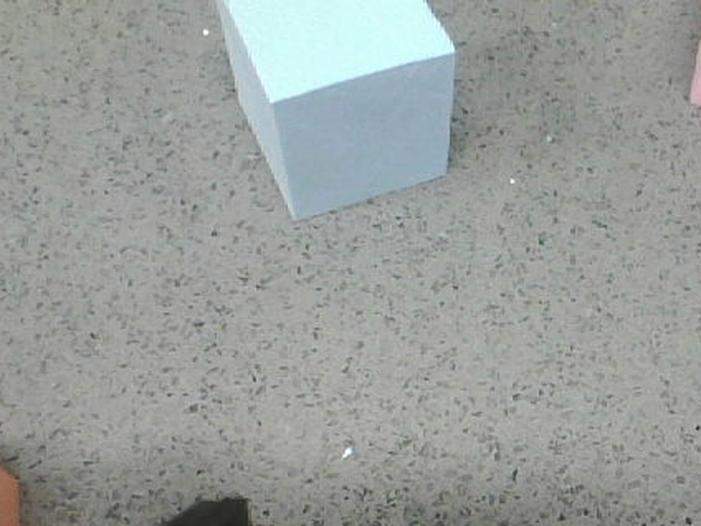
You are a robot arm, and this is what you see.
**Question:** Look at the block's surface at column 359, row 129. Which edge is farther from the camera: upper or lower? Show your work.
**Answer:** Normal (right, down, forward): x=0.36, y=0.77, z=-0.52
Result: Lower

